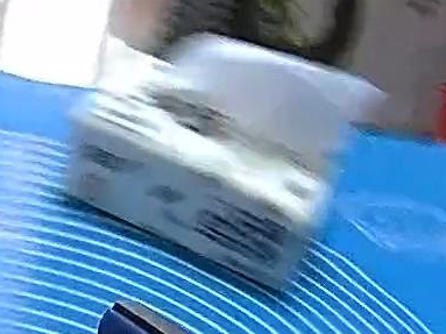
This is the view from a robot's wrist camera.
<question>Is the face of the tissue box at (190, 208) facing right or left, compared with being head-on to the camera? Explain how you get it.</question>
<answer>Normal (right, down, forward): [-0.30, 0.41, -0.86]
Result: Left</answer>
